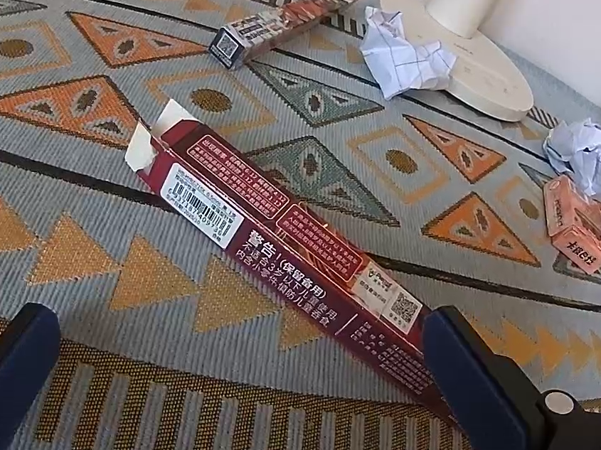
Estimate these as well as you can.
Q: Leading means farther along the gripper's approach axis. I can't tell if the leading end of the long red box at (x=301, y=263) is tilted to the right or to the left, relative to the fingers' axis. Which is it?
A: To the left
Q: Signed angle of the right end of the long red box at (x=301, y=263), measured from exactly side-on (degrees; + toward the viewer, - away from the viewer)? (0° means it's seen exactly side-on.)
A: 0
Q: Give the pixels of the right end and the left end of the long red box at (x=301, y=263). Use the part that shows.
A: (x=461, y=401) and (x=142, y=121)
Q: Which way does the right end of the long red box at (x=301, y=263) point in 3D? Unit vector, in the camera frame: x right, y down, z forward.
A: x=0.75, y=0.65, z=-0.06
